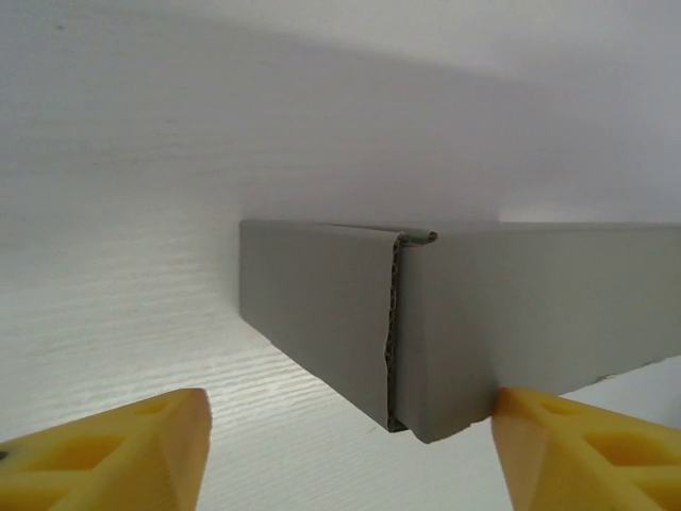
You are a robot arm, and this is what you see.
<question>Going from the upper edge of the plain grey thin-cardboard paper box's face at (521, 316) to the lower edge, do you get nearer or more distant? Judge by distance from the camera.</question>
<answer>more distant</answer>
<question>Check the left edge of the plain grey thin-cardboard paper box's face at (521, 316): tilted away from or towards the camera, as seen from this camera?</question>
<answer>towards</answer>
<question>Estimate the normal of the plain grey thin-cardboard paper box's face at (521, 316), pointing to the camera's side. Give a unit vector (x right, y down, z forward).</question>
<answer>x=0.51, y=0.10, z=-0.86</answer>
